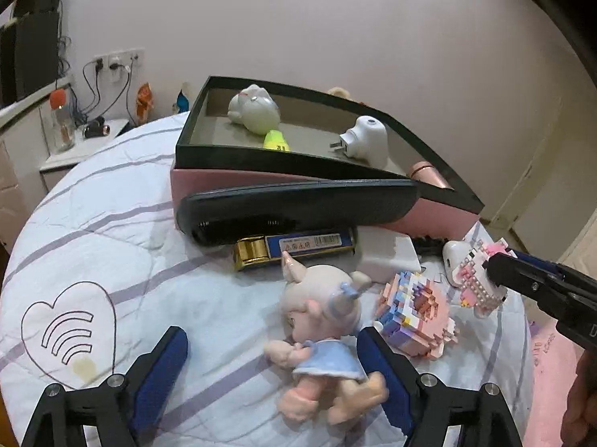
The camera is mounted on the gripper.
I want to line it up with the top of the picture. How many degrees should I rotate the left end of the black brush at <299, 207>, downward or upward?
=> turn it up by 6 degrees
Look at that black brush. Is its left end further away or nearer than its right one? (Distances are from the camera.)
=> nearer
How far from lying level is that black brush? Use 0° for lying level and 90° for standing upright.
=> 12 degrees
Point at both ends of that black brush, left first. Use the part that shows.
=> <177, 225> and <421, 199>
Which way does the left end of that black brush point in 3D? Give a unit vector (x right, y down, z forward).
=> x=-0.96, y=0.12, z=-0.25
